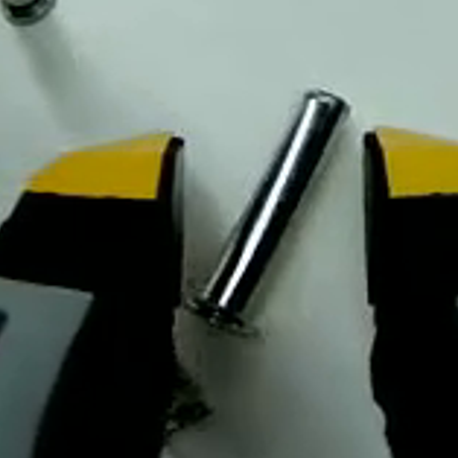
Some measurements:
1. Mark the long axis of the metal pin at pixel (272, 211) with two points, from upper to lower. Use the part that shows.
(330, 93) and (209, 324)
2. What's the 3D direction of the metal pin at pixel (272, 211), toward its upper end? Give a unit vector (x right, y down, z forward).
[0.46, -0.88, 0.10]
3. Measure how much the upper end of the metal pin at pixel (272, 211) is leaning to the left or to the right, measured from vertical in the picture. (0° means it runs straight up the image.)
Right by 28°
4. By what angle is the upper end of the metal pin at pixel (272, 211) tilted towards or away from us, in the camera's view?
Away by 9°
